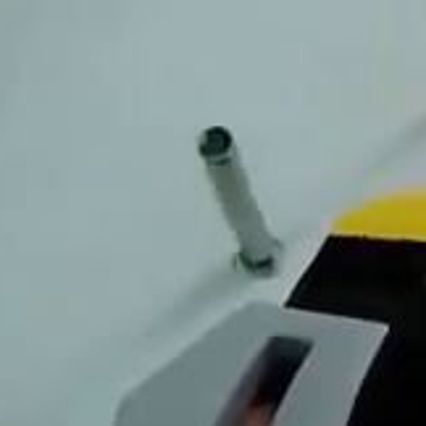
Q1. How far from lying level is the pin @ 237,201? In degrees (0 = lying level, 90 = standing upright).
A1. 89°.

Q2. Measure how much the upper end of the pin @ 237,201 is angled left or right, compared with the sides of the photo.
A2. Left by 22°.

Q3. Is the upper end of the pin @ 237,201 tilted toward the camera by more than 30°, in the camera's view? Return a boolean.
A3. True

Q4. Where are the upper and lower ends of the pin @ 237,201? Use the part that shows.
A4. 211,128 and 268,272

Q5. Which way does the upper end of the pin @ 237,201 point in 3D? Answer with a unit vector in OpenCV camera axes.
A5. x=-0.25, y=-0.59, z=-0.77

